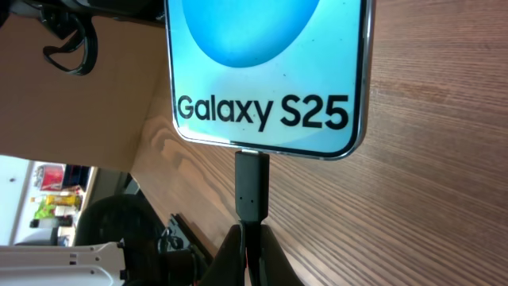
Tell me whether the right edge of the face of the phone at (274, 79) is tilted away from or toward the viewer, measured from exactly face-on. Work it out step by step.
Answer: Normal (right, down, forward): x=-0.52, y=0.19, z=-0.83
Result: toward
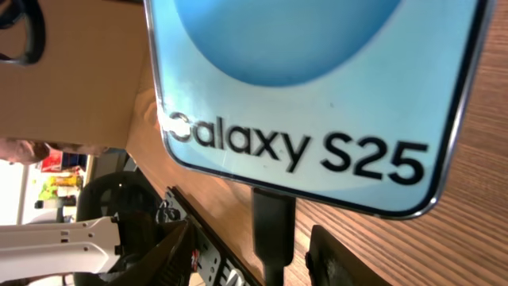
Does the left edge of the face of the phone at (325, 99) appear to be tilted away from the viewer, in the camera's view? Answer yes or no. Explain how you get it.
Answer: Normal (right, down, forward): x=-0.45, y=0.31, z=-0.84
Result: yes
